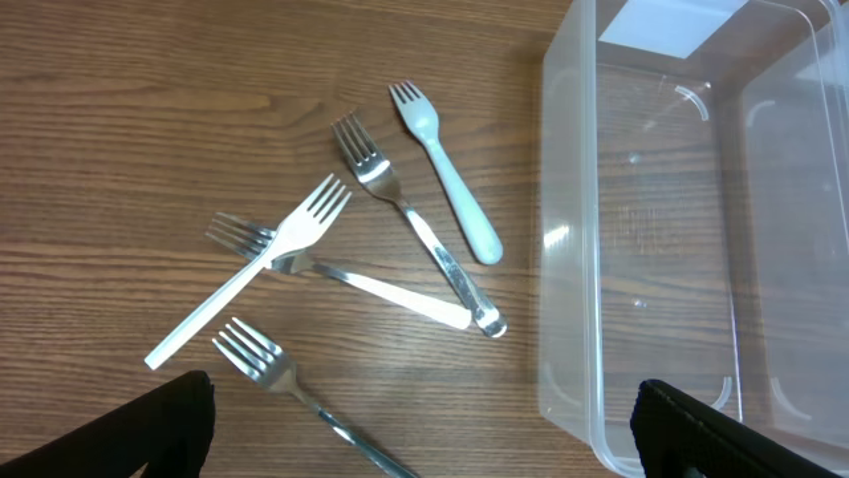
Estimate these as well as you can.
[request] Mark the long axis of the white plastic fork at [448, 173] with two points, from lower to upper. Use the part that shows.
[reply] [494, 263] and [400, 80]
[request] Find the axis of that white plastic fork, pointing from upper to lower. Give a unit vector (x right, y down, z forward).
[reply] (0.44, 0.89, -0.13)
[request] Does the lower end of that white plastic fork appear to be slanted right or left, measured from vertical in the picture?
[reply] Right
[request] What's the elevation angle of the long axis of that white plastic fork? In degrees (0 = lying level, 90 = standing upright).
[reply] 1 degree
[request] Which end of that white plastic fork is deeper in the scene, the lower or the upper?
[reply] Upper
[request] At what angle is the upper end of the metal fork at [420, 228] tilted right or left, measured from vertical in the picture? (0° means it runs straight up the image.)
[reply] Left by 38 degrees
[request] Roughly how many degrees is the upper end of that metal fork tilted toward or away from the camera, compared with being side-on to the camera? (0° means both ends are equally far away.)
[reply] Away by 6 degrees
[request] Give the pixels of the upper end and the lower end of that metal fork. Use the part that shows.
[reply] [336, 121] and [503, 333]
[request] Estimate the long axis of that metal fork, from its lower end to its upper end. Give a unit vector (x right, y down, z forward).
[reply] (-0.62, -0.78, 0.07)
